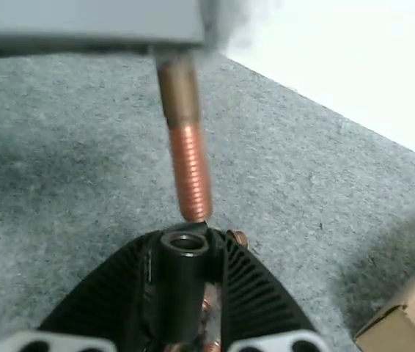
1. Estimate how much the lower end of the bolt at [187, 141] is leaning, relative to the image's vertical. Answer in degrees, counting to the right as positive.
9
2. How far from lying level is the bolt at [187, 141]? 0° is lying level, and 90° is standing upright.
55 degrees
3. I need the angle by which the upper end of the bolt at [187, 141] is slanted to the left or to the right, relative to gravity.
left by 24 degrees
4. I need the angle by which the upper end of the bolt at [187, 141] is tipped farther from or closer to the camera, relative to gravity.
farther by 28 degrees
